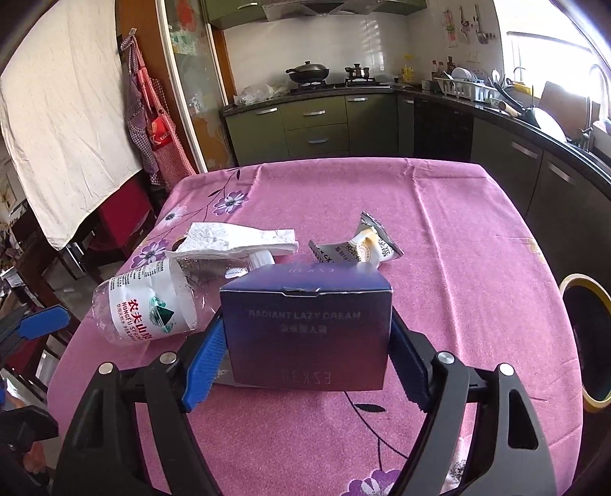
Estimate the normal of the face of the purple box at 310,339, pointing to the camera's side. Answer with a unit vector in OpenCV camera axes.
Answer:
x=-0.12, y=0.06, z=-0.99
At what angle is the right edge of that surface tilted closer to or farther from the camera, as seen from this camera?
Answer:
closer to the camera by 7 deg
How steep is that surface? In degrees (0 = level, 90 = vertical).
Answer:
52 deg
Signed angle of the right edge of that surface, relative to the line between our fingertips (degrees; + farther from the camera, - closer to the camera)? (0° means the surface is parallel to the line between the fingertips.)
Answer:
-8
